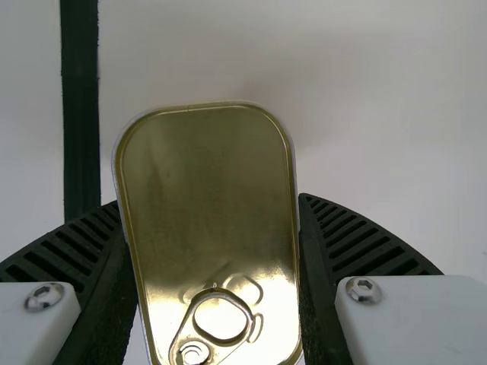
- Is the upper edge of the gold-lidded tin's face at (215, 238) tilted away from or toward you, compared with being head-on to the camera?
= toward
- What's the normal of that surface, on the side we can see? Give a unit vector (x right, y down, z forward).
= [0.10, 0.08, -0.99]
